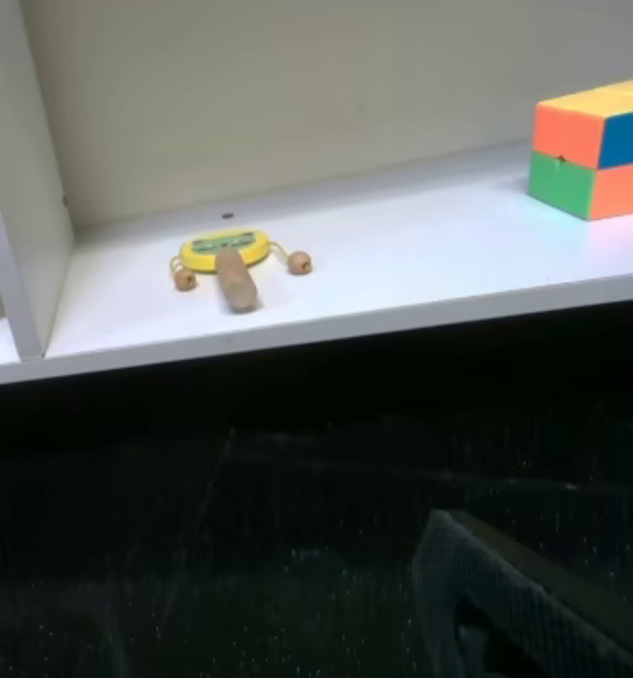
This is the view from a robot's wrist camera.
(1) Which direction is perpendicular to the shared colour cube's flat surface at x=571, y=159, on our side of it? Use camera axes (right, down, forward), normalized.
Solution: (-0.95, 0.21, -0.21)
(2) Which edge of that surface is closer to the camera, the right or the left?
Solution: right
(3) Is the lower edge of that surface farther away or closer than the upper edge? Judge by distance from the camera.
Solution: farther away
